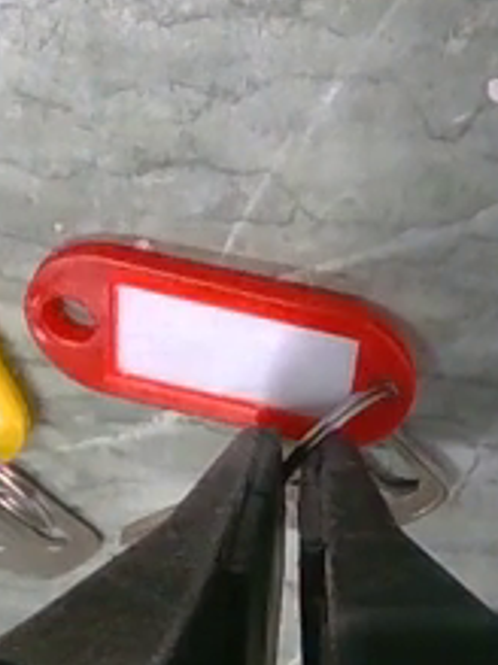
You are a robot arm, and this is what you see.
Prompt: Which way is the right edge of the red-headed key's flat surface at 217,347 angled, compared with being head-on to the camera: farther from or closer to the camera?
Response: closer

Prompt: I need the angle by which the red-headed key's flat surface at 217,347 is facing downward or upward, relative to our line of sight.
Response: down by 40°

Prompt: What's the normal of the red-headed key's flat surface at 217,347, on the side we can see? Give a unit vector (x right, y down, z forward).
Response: x=-0.24, y=0.62, z=-0.75

